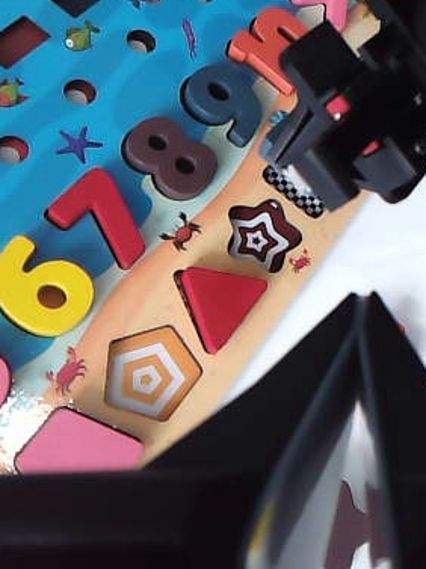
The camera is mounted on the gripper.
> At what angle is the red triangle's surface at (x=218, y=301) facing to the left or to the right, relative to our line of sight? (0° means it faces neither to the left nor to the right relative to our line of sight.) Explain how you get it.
Normal (right, down, forward): [0.31, -0.20, -0.93]
Result: Right by 19°
